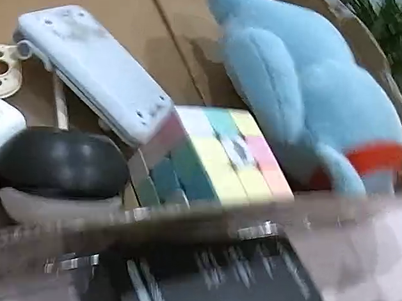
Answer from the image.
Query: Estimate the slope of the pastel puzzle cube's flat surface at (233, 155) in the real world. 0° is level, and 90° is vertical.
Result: 14°
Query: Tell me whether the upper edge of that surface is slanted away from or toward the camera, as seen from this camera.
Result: away from the camera
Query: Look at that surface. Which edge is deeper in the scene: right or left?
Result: the right edge
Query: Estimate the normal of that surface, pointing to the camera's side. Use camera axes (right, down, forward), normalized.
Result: x=0.54, y=-0.57, z=-0.62
